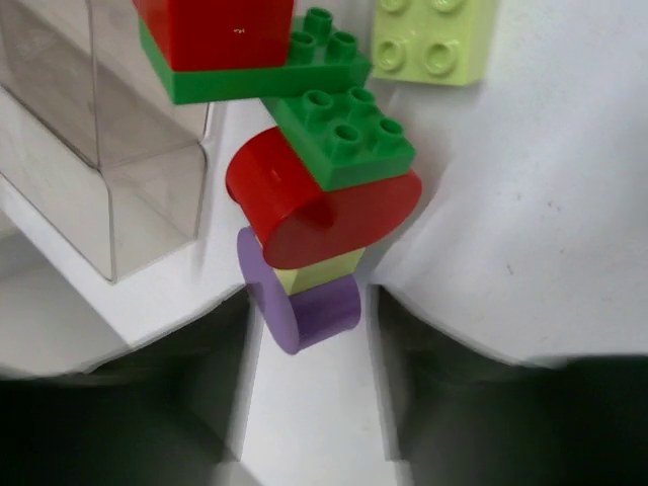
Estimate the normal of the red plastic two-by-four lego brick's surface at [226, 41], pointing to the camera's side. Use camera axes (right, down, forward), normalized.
(0.42, 0.70, -0.58)

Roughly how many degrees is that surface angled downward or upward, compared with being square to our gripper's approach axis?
downward by 1°

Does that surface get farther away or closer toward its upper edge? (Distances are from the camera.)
closer

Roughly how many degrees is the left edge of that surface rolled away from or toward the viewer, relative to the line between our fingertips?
toward the viewer by 25°

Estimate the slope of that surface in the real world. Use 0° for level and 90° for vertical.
63°

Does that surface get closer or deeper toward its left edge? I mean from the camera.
closer

